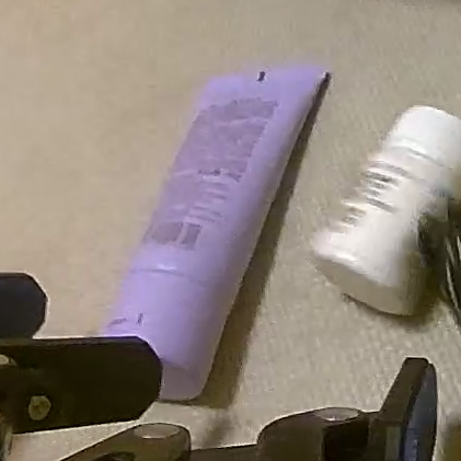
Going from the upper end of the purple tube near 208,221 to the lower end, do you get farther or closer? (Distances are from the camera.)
closer

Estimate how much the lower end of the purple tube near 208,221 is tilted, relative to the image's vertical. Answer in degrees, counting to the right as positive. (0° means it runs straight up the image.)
-19

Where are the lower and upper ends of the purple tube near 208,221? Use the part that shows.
153,397 and 273,48

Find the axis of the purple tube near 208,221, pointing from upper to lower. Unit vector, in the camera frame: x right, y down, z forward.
(-0.25, 0.77, -0.58)

